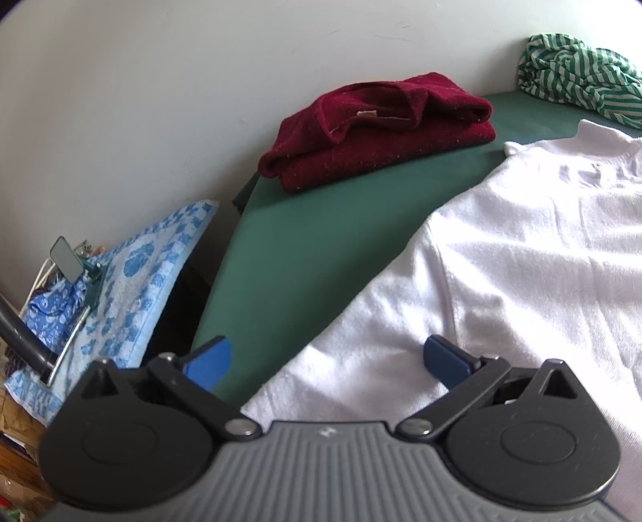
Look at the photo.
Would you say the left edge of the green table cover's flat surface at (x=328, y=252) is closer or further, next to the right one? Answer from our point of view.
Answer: further
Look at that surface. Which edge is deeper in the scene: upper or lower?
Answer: the upper edge
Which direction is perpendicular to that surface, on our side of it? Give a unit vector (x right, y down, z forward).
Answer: (-0.36, -0.69, -0.63)
